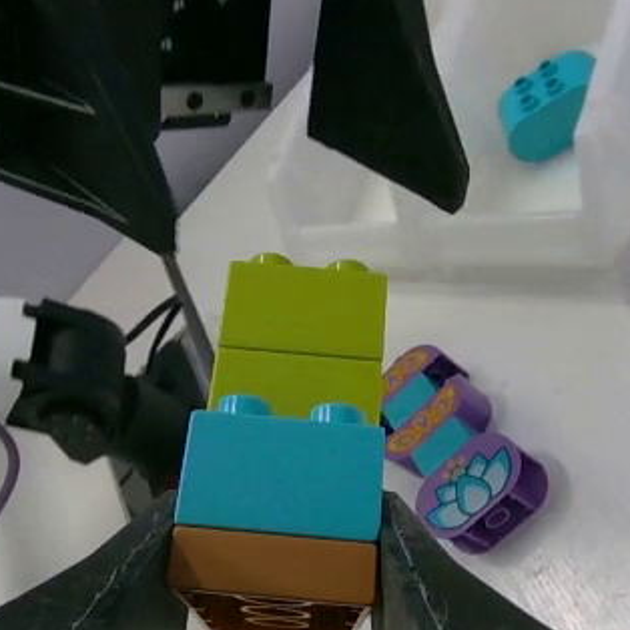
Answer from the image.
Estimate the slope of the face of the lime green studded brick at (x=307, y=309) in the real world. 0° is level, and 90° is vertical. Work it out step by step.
Normal (right, down, forward): [0.02, -0.46, -0.89]
Up: [-0.64, -0.45, -0.62]
Result: 42°
